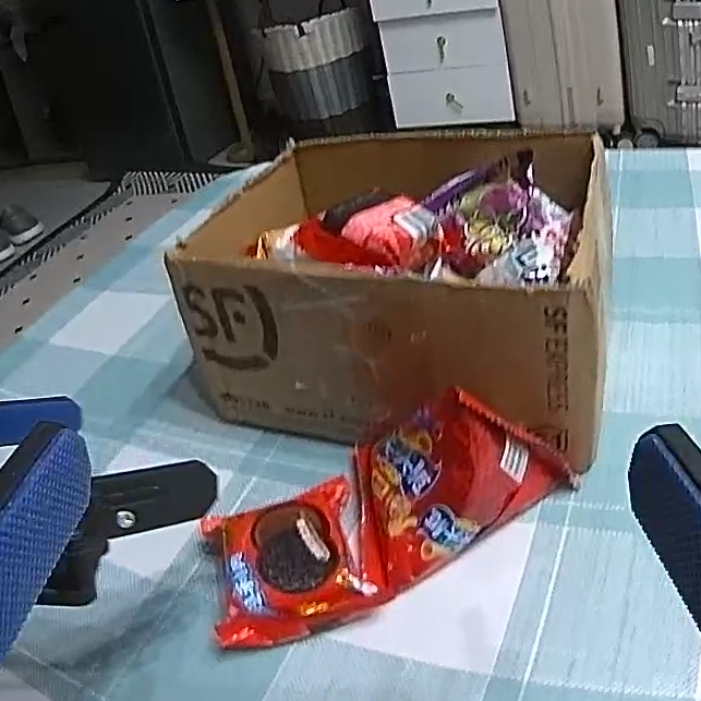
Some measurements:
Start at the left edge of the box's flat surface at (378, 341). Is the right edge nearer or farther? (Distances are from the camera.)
Nearer.
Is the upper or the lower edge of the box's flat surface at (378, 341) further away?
Lower.
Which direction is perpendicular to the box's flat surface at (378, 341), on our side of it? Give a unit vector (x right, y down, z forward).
[-0.41, 0.60, -0.68]
